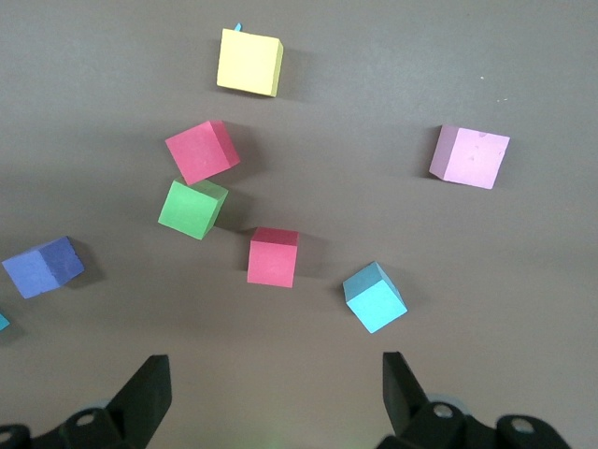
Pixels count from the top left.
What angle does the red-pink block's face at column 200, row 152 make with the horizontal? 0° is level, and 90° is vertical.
1 deg.
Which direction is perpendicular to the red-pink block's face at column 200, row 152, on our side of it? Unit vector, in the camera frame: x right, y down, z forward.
[-0.06, 0.30, -0.95]
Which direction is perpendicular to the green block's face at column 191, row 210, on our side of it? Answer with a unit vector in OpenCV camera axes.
[-0.05, 0.28, -0.96]
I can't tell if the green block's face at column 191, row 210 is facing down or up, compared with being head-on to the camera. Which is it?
Down.
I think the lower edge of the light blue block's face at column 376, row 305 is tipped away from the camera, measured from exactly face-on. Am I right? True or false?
True.
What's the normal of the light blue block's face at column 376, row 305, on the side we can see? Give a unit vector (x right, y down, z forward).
[-0.07, 0.27, -0.96]
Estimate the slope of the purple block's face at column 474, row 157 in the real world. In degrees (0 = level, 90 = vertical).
1 deg.
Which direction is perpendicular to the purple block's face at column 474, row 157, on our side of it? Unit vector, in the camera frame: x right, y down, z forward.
[-0.07, 0.28, -0.96]
